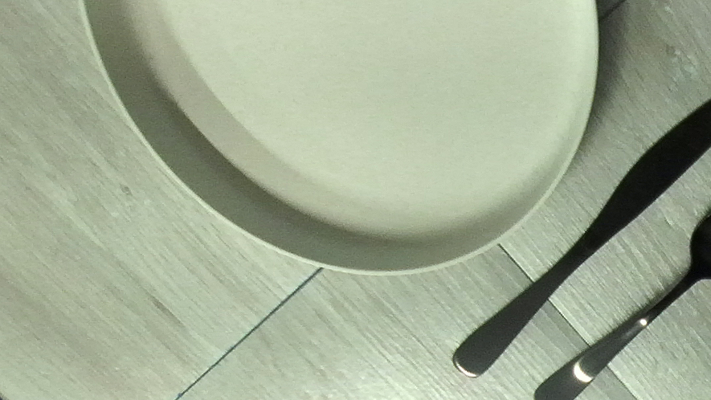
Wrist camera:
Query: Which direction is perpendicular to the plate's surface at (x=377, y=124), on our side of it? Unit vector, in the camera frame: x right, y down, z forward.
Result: (-0.39, 0.16, -0.91)
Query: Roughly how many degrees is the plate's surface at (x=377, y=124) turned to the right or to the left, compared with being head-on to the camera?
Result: To the left by 22 degrees
